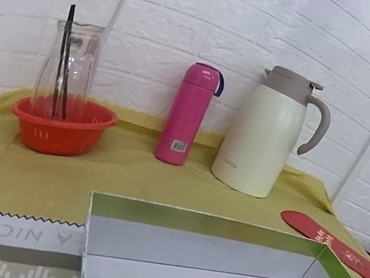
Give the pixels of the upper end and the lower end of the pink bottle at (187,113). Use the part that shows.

(209,65) and (166,162)

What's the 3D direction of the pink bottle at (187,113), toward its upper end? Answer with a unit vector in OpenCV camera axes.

[0.38, -0.91, -0.15]

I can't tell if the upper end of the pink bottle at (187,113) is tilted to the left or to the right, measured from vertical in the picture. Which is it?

To the right.

